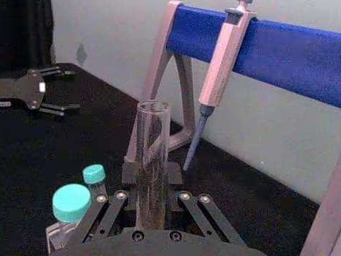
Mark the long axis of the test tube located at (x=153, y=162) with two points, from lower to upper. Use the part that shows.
(x=150, y=230) and (x=155, y=100)
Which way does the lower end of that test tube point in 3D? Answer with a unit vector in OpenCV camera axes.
x=-0.05, y=0.95, z=0.31
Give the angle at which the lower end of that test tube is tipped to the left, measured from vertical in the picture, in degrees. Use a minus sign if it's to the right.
2
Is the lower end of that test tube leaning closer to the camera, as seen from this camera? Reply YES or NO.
NO
